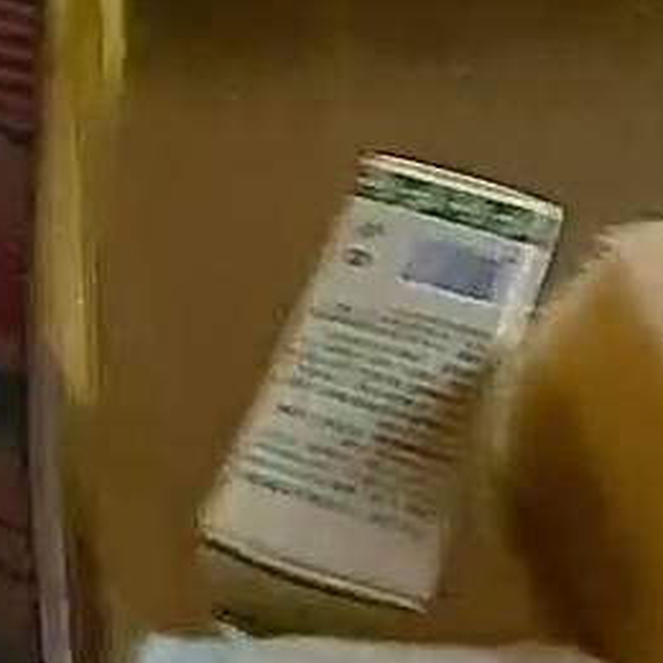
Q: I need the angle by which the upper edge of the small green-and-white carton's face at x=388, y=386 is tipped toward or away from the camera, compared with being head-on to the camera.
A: away by 29 degrees
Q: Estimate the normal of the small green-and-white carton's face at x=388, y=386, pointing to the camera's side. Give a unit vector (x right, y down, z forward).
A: [0.03, -0.51, -0.86]
